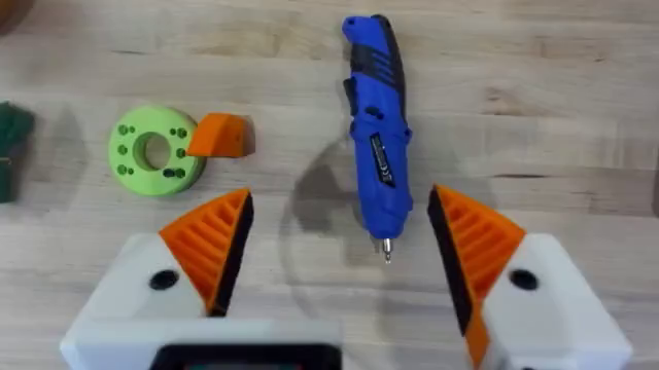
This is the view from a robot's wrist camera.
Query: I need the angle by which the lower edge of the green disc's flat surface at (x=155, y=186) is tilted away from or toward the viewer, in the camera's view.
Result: 4° away
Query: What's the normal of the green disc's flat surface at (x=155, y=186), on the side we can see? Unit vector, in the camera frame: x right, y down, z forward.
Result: [-0.07, 0.06, -1.00]
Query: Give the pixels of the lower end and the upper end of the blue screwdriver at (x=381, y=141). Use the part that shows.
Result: (x=387, y=262) and (x=374, y=13)
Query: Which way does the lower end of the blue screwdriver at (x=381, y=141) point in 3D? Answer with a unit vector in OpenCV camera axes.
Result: [0.05, 1.00, 0.02]
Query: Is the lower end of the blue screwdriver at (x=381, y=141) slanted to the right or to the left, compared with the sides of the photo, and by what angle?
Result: 3° right
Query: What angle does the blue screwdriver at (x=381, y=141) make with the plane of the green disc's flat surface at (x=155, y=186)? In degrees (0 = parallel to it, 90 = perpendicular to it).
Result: 2°
